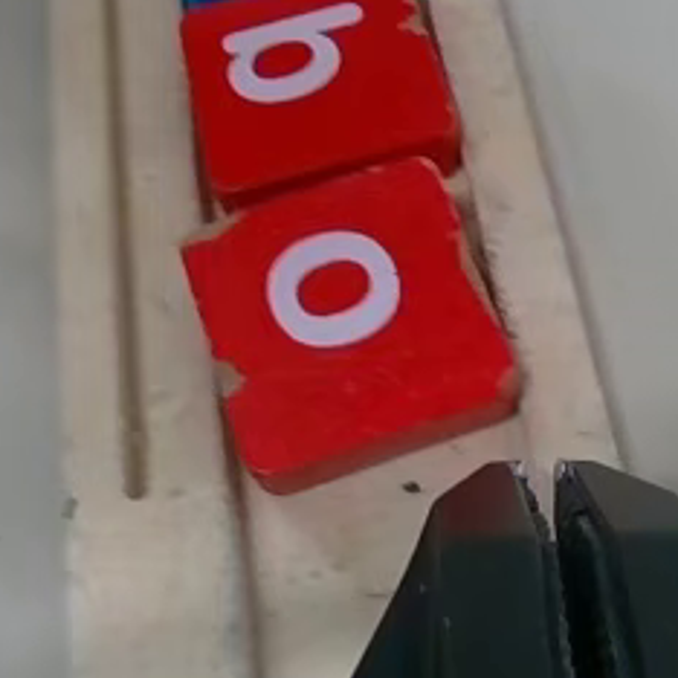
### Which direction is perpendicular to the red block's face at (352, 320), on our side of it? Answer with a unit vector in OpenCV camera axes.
[-0.16, -0.46, -0.87]

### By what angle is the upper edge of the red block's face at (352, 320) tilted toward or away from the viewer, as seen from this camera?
Away by 29 deg

